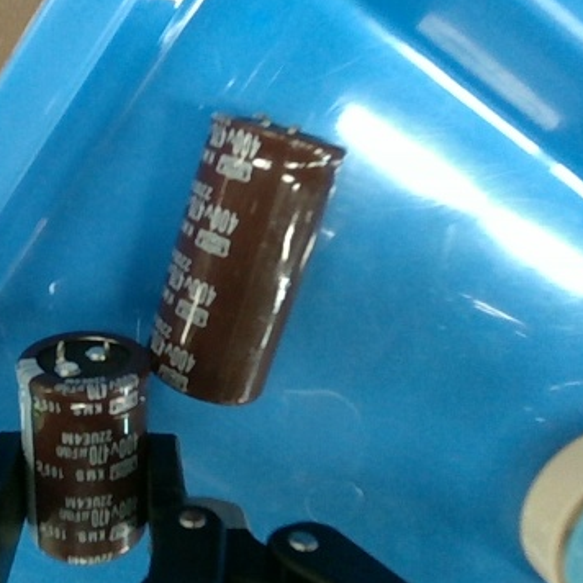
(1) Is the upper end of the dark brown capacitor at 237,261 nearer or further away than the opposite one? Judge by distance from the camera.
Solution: Nearer
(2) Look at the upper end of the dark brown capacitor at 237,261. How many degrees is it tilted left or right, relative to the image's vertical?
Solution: Right by 18 degrees
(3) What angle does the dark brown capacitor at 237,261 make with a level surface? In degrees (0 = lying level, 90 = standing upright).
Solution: 0 degrees
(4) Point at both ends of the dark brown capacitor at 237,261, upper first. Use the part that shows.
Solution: 281,124 and 194,396
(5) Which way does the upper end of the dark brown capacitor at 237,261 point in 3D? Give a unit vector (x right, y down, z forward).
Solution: (0.32, -0.91, -0.27)
